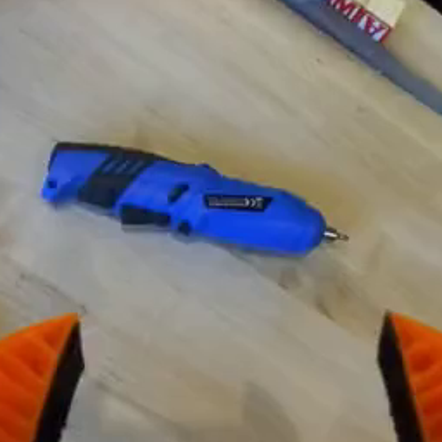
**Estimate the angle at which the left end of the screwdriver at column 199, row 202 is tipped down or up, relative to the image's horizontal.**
Up by 15 degrees

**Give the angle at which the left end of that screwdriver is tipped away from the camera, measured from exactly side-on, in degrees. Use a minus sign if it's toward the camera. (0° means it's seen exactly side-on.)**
-7

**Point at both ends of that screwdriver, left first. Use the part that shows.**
column 47, row 163 and column 345, row 241

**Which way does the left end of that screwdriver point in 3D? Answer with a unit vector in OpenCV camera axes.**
(-0.96, -0.24, -0.15)

